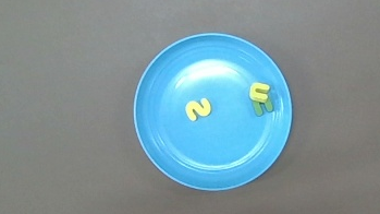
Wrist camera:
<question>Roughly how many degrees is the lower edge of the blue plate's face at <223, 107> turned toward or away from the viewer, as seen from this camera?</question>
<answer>away from the viewer by 4 deg</answer>
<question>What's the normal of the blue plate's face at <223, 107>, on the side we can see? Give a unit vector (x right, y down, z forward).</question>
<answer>(-0.07, 0.06, -1.00)</answer>
